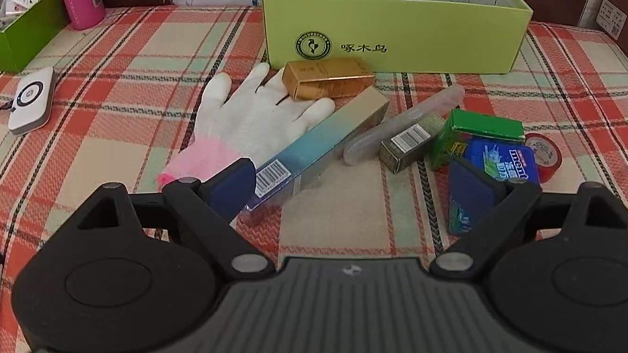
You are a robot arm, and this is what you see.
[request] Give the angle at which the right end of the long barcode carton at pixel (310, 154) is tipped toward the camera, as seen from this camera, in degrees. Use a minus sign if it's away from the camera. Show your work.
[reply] Ends: right (380, 92); left (239, 216)
Axis, left to right (right, down, forward): [0.68, -0.64, 0.36]
Result: -25
